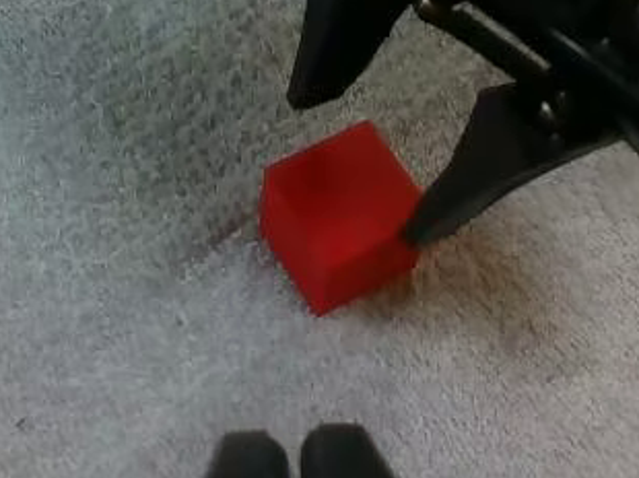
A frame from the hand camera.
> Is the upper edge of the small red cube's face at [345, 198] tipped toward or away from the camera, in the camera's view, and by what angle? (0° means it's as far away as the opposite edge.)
Away by 27 degrees
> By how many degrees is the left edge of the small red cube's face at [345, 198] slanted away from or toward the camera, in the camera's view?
Toward by 6 degrees
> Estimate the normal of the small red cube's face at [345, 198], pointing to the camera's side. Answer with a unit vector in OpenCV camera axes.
x=0.08, y=-0.42, z=-0.90
